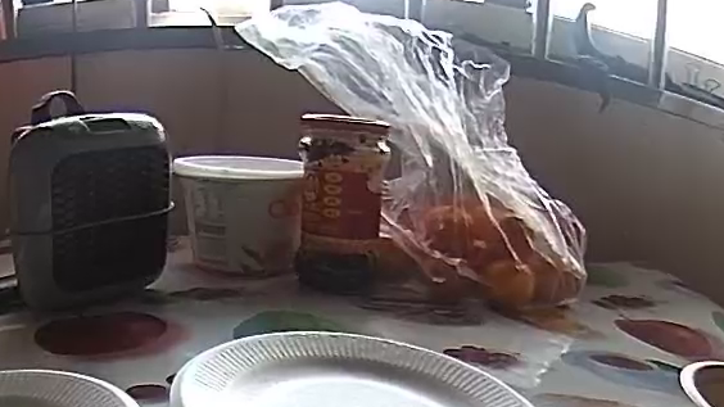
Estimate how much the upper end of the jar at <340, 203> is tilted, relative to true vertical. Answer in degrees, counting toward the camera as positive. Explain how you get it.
Ends: upper <344, 116>; lower <335, 291>
Axis, lower to upper (right, down, forward): x=0.08, y=-0.99, z=-0.15
Up: x=0.07, y=-0.98, z=-0.17
Result: -1

